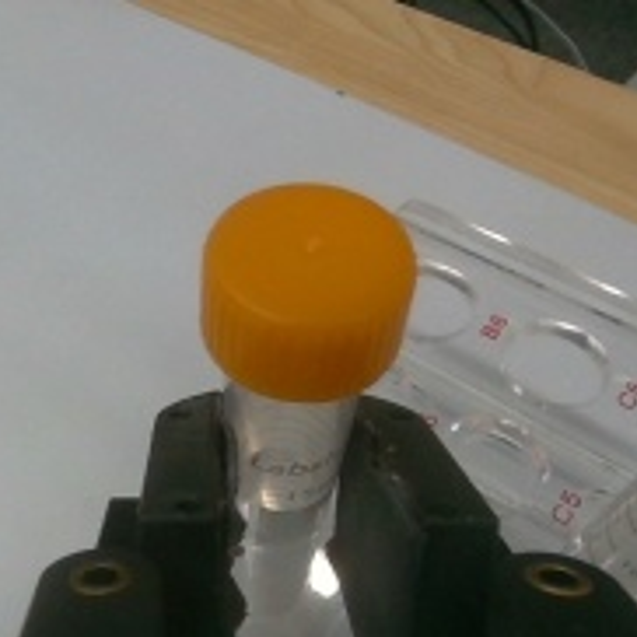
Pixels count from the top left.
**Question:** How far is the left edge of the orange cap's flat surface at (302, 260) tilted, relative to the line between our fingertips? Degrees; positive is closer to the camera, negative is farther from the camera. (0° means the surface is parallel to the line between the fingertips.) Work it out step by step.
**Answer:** Normal (right, down, forward): (0.10, -0.62, -0.78)
Line between the fingertips: (0.99, 0.02, 0.15)
Result: -2

